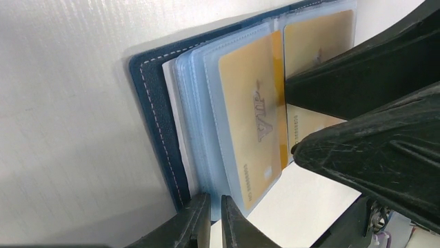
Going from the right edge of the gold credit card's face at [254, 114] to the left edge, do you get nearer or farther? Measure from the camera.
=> nearer
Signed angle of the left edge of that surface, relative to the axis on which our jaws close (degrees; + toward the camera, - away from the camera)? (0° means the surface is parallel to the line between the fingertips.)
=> 47
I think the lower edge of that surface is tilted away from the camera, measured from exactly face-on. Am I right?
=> yes
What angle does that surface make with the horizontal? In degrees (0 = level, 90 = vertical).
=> 5°
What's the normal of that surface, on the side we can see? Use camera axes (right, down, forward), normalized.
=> (0.71, 0.15, -0.69)
